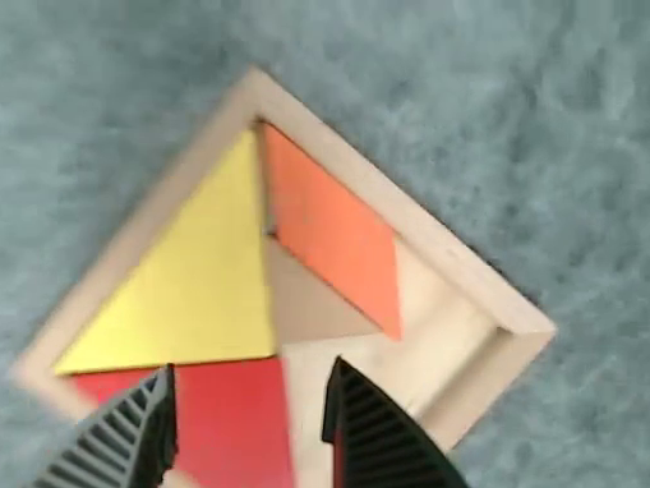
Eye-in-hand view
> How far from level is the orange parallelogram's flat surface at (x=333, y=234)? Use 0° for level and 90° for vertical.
1°.
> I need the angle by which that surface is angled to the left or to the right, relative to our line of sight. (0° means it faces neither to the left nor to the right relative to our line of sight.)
Right by 8°.
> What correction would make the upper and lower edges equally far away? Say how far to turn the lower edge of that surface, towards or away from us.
Turn it away from us by 1°.
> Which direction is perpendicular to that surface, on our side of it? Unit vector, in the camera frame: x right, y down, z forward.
[0.12, 0.00, -0.99]
